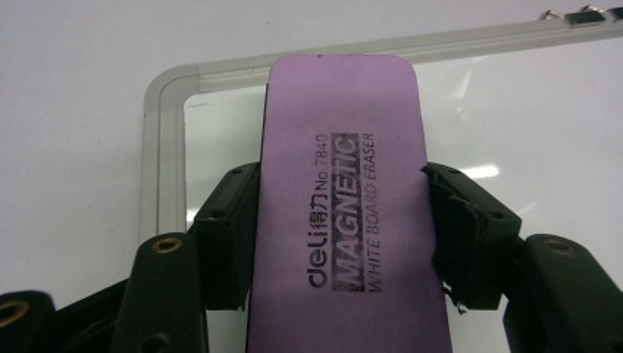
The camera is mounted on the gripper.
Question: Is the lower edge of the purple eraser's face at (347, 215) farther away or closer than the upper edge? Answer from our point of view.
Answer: closer

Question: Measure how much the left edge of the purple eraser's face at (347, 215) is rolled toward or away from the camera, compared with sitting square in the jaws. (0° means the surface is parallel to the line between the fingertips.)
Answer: 0°

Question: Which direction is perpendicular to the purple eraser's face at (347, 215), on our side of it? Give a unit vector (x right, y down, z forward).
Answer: [-0.01, -0.36, -0.93]

